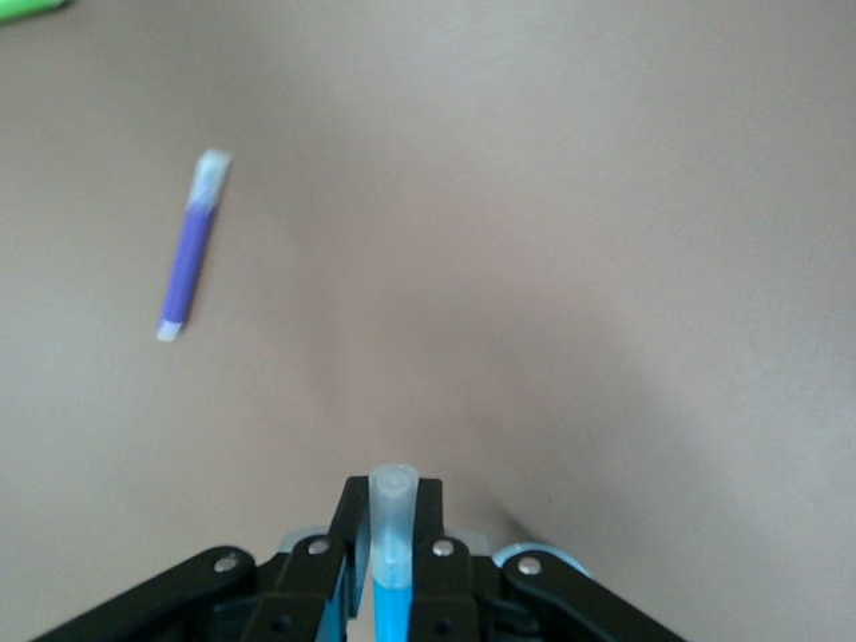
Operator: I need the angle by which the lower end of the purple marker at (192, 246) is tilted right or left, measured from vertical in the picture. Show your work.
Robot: Ends: lower (168, 342); upper (216, 149)
Result: Left by 14°.
